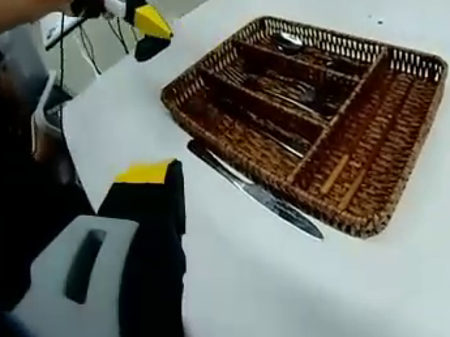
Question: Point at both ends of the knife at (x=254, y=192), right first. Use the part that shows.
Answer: (x=325, y=233) and (x=189, y=142)

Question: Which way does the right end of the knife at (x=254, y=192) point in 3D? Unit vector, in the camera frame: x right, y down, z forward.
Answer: (0.64, 0.47, -0.61)

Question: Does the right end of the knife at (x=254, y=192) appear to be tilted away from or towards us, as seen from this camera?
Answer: towards us

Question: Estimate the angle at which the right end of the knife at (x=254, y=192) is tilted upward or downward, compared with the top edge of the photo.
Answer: downward by 34 degrees

